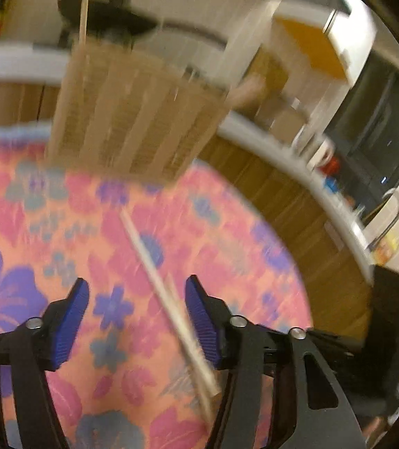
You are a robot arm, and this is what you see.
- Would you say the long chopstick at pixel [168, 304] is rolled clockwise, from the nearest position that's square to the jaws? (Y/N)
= N
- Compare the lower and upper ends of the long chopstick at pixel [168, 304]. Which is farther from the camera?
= the upper end
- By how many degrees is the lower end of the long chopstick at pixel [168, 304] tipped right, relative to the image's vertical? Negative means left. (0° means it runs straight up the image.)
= 27
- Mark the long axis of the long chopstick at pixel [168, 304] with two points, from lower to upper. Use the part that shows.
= [216, 396] and [121, 209]
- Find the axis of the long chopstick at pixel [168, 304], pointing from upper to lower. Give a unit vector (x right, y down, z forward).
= [0.53, 0.77, -0.36]
